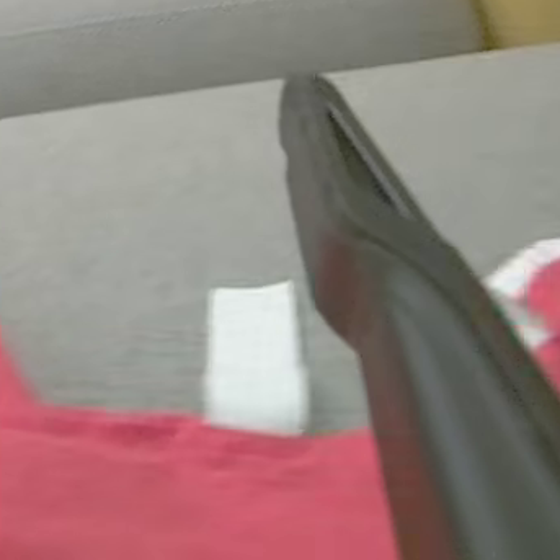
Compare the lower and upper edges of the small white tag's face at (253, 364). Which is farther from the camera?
the upper edge
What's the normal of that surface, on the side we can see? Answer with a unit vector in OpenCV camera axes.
[0.00, -0.73, -0.68]
